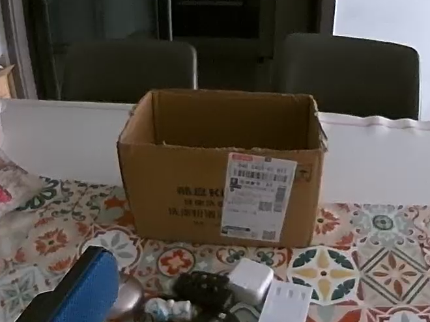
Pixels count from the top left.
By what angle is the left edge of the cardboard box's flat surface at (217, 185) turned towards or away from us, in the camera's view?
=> Away by 10 degrees.
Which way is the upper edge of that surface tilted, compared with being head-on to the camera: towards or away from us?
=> Towards.
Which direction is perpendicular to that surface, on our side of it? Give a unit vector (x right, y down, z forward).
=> [-0.15, 0.57, -0.81]
